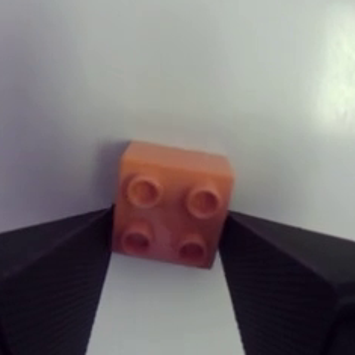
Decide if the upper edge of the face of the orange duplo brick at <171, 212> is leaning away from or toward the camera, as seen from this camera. toward
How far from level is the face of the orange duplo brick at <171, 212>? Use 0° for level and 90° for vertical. 1°
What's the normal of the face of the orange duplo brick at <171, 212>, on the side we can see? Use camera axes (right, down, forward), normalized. (-0.02, 0.36, -0.93)
